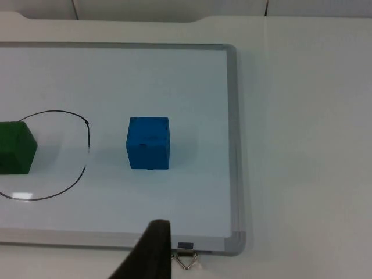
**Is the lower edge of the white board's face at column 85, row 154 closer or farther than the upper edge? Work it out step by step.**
Normal (right, down, forward): [-0.04, -0.66, -0.75]
Result: Closer.

